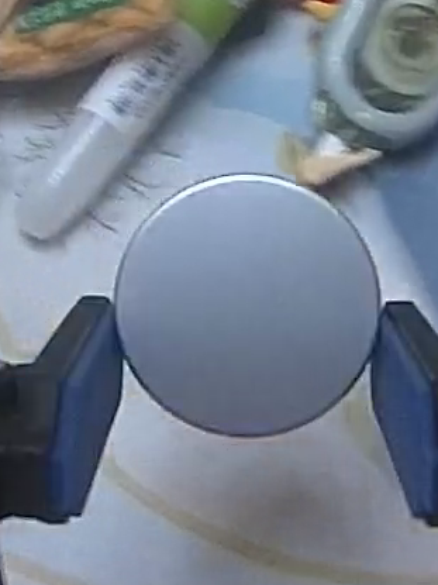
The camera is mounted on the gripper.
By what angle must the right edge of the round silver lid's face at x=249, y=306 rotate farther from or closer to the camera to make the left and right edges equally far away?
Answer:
0 degrees
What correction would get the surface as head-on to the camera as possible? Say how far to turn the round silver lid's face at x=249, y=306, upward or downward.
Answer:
turn it upward by 2 degrees
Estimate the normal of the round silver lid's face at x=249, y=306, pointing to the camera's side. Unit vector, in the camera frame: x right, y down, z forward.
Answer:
[-0.04, 0.03, -1.00]
